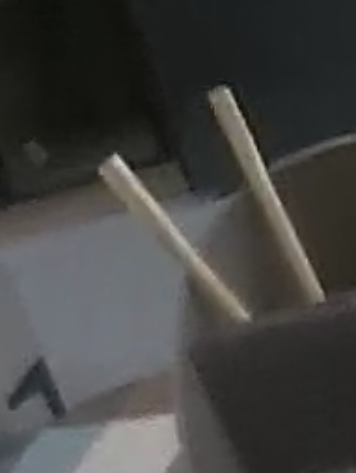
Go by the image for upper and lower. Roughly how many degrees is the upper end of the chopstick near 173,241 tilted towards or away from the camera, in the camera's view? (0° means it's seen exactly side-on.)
Towards the camera by 4 degrees
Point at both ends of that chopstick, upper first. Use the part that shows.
103,160 and 244,323
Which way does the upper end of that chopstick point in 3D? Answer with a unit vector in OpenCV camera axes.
(-0.66, -0.75, -0.07)
